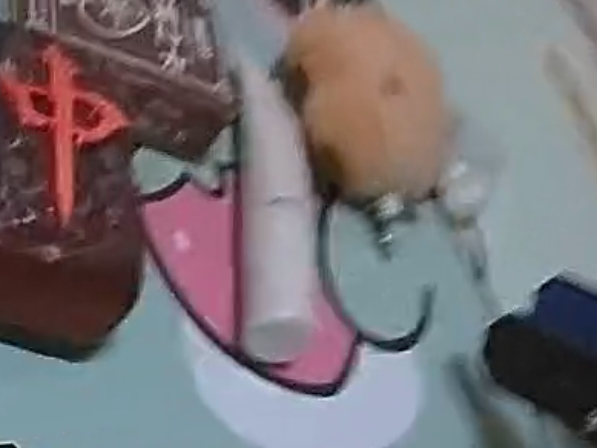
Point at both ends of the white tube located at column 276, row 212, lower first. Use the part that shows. column 275, row 364 and column 266, row 61
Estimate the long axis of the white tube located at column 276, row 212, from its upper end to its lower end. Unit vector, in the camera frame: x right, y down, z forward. [0.04, 0.78, -0.63]
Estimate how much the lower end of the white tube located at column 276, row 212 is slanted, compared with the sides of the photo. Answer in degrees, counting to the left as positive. -2
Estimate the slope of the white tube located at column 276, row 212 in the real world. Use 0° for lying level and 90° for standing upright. 1 deg
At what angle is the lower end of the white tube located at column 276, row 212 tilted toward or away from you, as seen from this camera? toward by 41 deg
